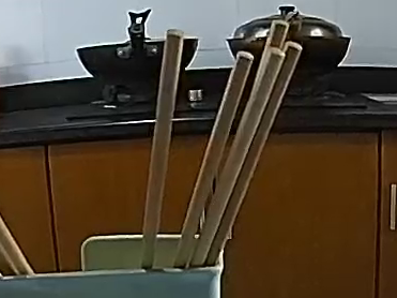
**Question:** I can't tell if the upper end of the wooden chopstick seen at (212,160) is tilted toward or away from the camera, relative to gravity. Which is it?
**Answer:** Toward the camera

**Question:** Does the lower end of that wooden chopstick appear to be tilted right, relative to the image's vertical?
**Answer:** No

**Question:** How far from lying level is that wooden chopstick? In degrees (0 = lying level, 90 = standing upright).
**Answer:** 62°

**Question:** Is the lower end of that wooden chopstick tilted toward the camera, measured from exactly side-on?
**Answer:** No

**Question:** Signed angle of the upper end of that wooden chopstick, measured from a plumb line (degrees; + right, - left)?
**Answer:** 18

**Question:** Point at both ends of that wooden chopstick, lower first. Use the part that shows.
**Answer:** (178,268) and (247,52)

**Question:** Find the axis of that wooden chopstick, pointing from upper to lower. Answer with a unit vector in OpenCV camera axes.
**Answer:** (-0.25, 0.84, 0.49)

